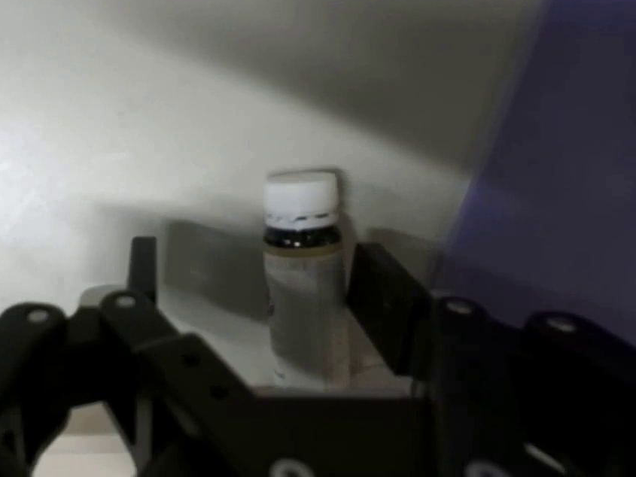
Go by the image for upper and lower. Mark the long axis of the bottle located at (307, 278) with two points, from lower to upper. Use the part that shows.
(317, 390) and (297, 172)
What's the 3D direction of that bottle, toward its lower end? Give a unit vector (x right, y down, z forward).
x=0.08, y=0.98, z=0.19
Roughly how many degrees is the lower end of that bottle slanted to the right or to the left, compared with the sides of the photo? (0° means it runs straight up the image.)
right by 5°
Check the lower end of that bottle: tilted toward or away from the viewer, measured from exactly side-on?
away
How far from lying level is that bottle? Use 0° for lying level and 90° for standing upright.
4°
